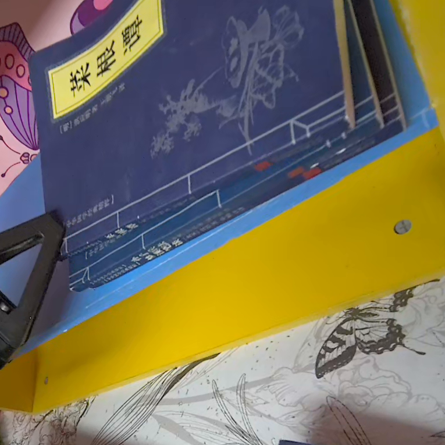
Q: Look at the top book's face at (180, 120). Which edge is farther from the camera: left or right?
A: Left
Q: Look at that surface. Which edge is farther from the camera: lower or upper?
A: Upper
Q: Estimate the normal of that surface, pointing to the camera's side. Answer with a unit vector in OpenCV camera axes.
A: [-0.53, -0.24, -0.82]
